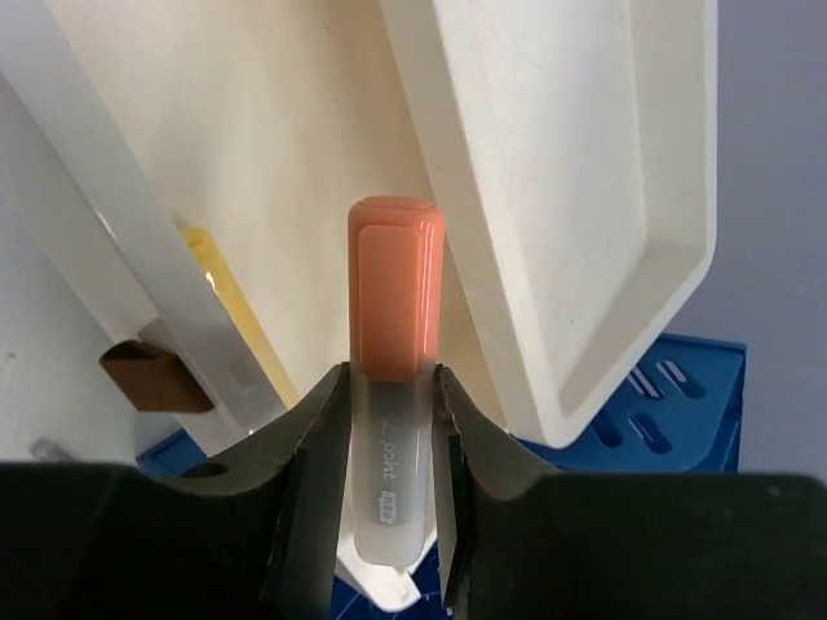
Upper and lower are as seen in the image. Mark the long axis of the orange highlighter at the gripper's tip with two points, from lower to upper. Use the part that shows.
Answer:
(387, 566) and (393, 197)
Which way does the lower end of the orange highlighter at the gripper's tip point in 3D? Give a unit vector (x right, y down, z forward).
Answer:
x=-0.03, y=0.91, z=0.42
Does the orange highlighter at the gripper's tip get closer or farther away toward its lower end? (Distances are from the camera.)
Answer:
Farther away
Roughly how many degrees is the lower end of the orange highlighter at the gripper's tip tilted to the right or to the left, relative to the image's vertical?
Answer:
1 degree to the left
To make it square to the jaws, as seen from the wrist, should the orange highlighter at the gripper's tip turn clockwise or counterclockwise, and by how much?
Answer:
Turn it 2 degrees counterclockwise
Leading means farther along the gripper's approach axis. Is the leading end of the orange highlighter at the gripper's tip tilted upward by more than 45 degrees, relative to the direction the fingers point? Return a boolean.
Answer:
True
